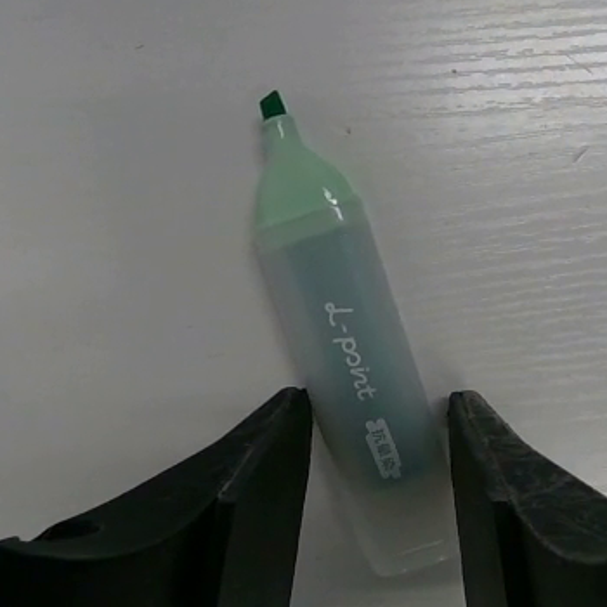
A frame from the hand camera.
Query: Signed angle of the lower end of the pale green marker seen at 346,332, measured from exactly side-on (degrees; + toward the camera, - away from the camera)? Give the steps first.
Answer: Ends: lower 423,566; upper 268,94
Axis, upper to lower (right, down, forward): (0.31, 0.95, -0.07)
Result: 1
